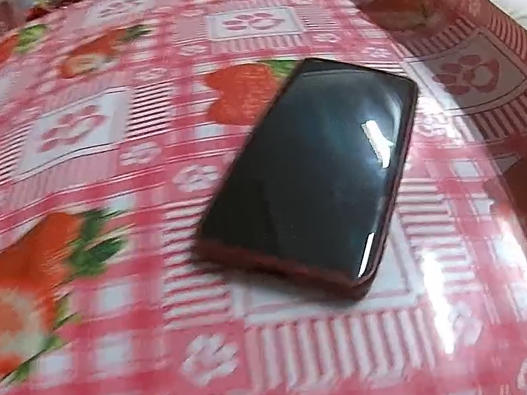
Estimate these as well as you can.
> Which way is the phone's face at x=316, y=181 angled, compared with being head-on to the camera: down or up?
Up.
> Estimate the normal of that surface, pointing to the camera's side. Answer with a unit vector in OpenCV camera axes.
(-0.06, -0.66, -0.75)
